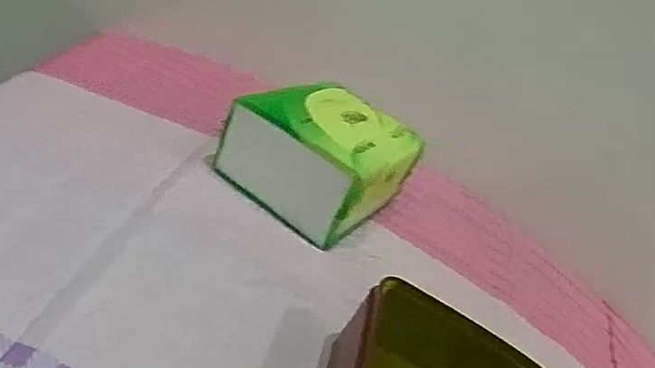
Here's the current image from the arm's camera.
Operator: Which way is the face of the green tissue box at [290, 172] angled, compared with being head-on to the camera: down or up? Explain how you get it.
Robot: Normal (right, down, forward): x=-0.43, y=0.22, z=-0.88
Result: down
